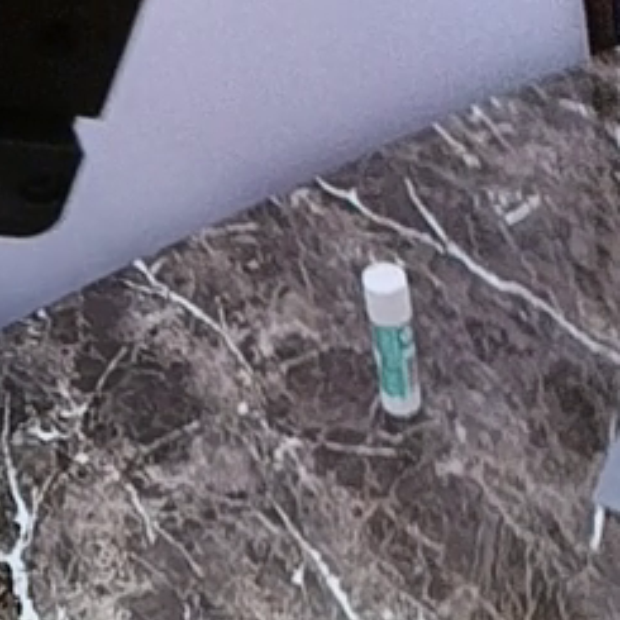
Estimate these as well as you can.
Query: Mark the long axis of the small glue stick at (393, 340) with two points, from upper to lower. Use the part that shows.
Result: (382, 263) and (401, 416)
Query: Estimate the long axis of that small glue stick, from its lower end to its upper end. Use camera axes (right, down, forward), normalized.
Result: x=-0.15, y=-0.76, z=-0.63
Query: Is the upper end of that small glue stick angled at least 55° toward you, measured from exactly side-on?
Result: Nope.
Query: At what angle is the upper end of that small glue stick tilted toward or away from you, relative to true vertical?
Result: Away from me by 1°.
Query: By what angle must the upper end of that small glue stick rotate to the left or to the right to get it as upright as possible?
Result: 0°.
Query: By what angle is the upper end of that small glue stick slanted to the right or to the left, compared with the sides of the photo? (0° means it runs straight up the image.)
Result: To the left by 7°.
